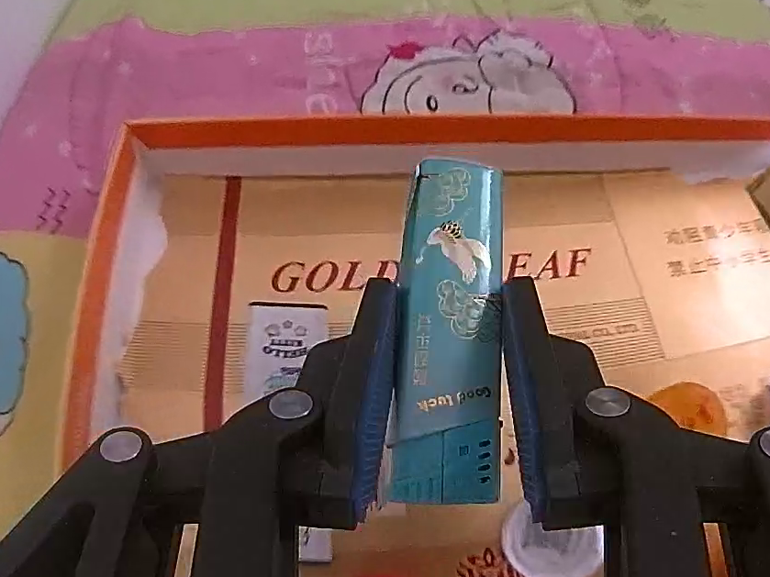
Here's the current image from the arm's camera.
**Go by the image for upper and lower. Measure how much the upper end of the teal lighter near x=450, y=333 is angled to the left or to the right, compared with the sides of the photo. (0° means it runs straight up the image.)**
right by 3°

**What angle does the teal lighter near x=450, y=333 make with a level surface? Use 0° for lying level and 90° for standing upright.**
7°

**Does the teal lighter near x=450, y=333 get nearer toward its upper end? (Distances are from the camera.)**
no

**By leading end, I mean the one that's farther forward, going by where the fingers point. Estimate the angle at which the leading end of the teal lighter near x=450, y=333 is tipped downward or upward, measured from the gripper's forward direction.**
up by 40°

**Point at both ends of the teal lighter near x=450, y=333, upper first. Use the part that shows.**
x=459, y=159 and x=440, y=504

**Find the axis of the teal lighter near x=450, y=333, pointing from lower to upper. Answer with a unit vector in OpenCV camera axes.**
x=0.10, y=-0.93, z=0.34

